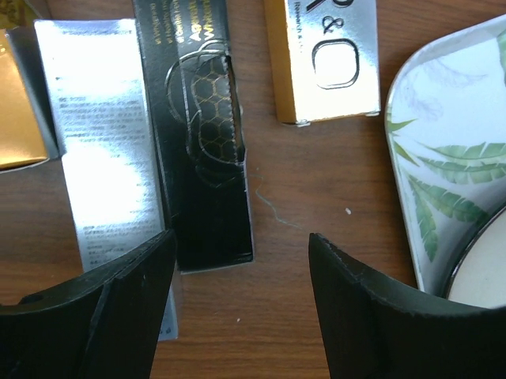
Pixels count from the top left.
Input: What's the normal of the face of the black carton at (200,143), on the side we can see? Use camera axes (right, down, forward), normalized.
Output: (0.01, 0.27, -0.96)
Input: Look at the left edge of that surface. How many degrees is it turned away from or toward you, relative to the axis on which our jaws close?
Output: 1° toward
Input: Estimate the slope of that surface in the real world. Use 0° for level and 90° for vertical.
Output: 6°
